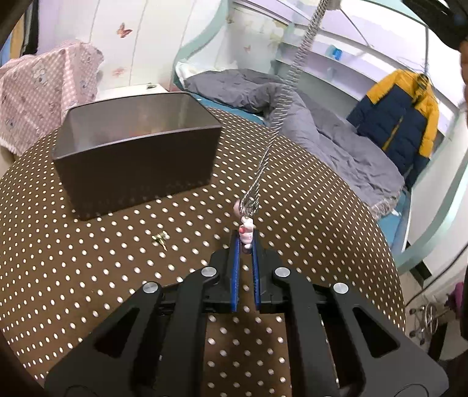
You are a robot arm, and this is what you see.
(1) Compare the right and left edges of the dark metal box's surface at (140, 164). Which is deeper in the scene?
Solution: the right edge
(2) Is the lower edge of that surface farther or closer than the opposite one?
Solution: farther
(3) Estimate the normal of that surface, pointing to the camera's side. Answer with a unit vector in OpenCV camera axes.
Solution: x=0.56, y=0.69, z=-0.45
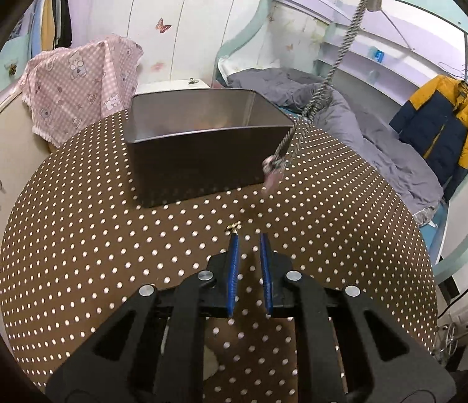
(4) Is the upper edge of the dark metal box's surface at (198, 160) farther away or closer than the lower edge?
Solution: closer
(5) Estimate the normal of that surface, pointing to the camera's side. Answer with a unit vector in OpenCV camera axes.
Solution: x=0.41, y=0.74, z=-0.53
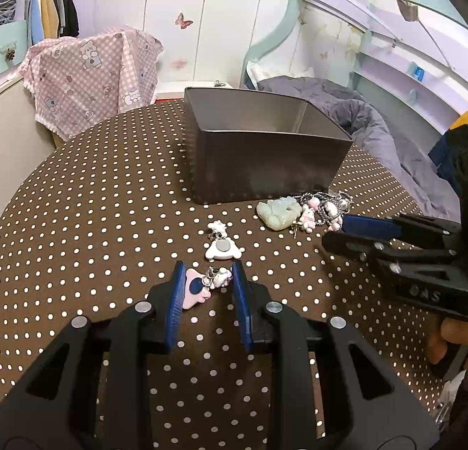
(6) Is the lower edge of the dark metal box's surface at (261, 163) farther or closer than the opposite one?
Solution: farther
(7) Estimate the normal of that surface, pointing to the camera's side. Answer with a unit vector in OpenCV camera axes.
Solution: x=0.27, y=0.79, z=-0.54
